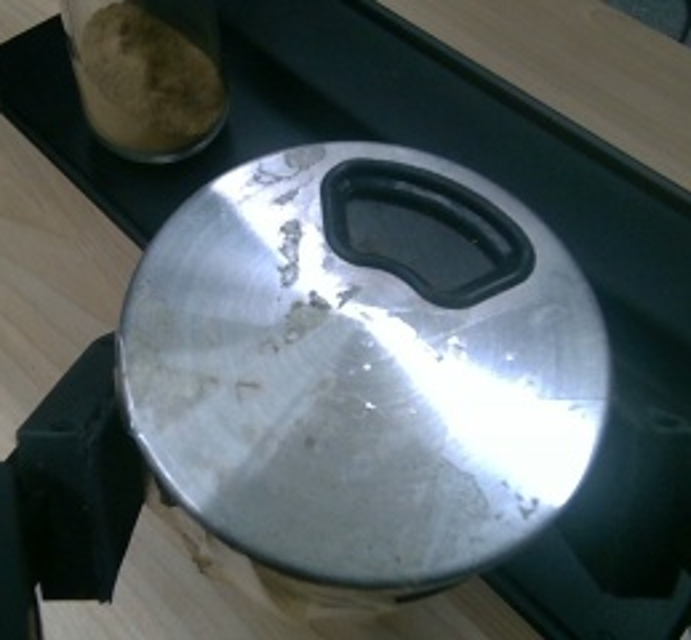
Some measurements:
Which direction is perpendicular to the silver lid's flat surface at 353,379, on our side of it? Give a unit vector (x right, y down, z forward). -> [0.14, -0.44, -0.88]
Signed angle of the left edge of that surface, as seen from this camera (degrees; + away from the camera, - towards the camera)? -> -9
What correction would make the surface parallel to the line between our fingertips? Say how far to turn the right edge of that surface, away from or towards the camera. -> turn it towards the camera by 1°
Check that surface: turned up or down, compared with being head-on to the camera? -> up
